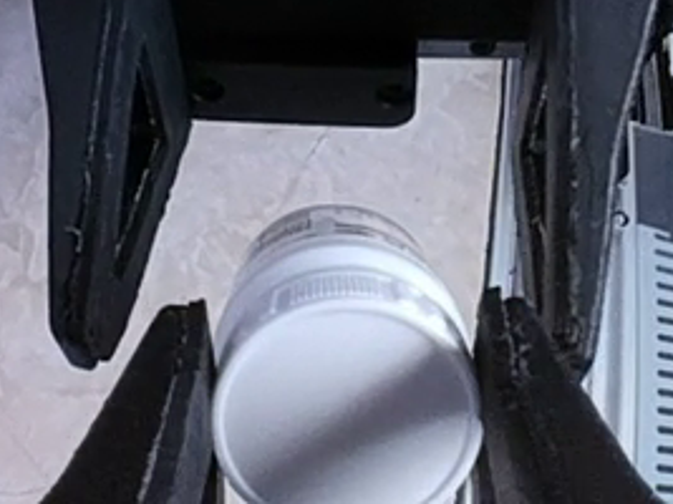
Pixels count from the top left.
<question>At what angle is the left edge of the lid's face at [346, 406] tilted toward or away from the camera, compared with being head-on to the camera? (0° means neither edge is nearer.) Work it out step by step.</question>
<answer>Normal (right, down, forward): x=0.04, y=0.19, z=-0.98
Result: Toward the camera by 3 degrees</answer>
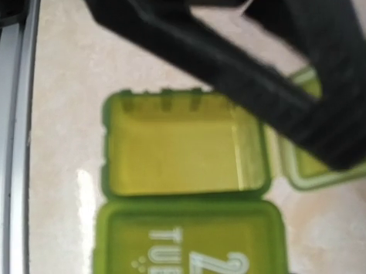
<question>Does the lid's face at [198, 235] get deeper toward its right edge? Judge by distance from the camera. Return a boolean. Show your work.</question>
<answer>Normal (right, down, forward): x=0.14, y=-0.30, z=-0.94
Result: True</answer>
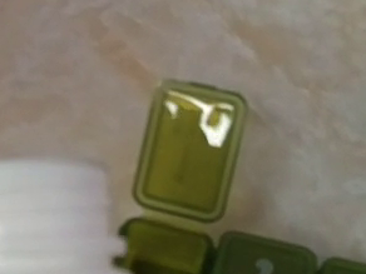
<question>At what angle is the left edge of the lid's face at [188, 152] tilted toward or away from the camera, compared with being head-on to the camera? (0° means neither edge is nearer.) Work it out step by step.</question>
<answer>Normal (right, down, forward): x=-0.09, y=0.08, z=-0.99
Result: Away from the camera by 5 degrees</answer>
